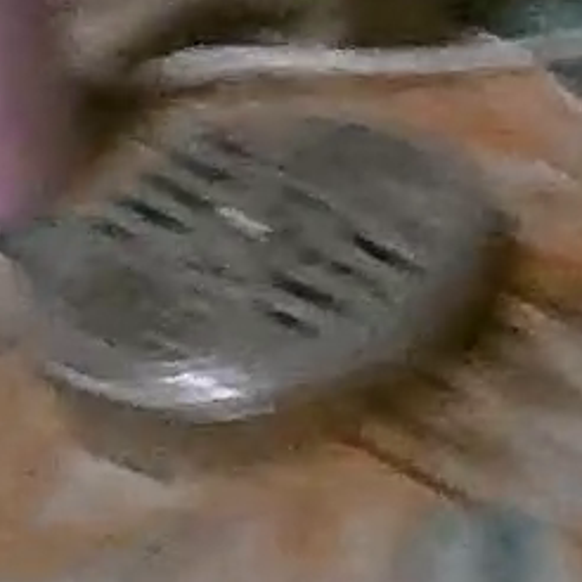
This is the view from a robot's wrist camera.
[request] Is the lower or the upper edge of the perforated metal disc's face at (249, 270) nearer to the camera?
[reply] lower
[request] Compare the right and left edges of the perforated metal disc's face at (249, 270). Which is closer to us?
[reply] right
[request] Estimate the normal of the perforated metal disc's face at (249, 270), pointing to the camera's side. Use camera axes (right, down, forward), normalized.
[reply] [-0.16, -0.78, -0.61]
